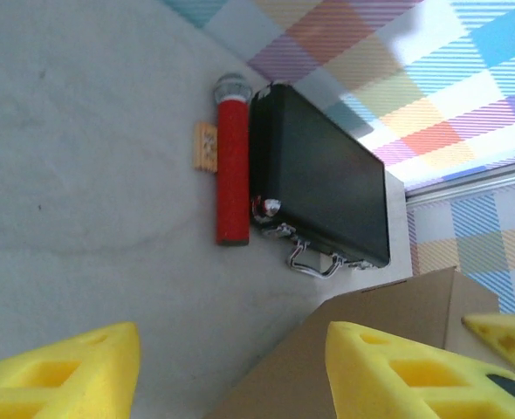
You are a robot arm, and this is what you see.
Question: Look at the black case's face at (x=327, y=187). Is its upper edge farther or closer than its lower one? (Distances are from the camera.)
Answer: farther

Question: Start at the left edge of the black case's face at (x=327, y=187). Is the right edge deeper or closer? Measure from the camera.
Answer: deeper

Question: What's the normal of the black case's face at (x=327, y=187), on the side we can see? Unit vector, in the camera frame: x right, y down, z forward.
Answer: x=0.70, y=-0.22, z=-0.68

